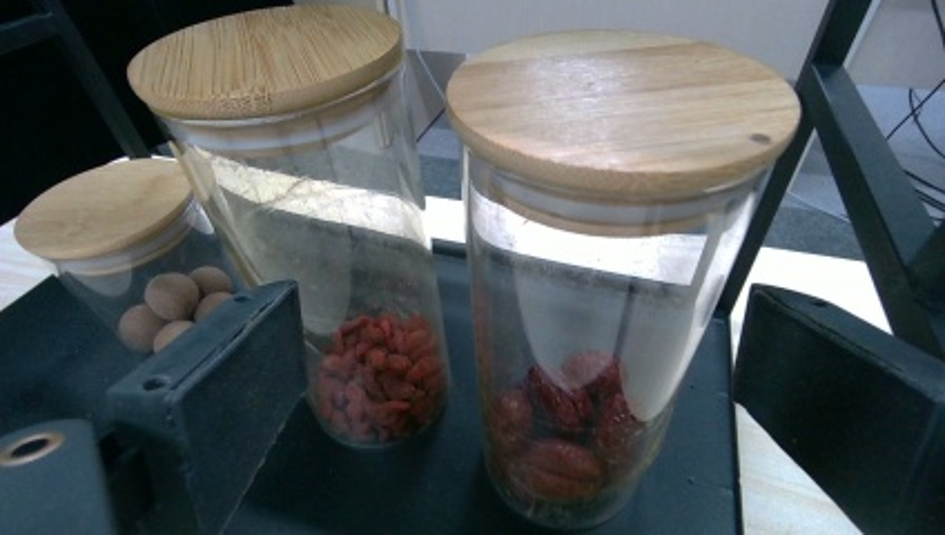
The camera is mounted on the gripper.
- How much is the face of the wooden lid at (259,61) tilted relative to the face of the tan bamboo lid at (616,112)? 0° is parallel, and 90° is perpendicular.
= 0°.
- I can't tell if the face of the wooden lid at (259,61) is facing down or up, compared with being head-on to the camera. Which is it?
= Up.
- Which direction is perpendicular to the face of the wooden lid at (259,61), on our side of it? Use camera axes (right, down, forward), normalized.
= x=-0.04, y=-0.72, z=-0.70
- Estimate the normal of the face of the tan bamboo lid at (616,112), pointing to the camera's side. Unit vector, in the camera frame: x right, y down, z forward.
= x=-0.04, y=-0.72, z=-0.69
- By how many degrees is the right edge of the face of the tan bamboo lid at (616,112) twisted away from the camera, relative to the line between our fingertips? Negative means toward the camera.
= -3
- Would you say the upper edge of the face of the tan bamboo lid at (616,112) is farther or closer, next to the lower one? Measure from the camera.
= Farther.
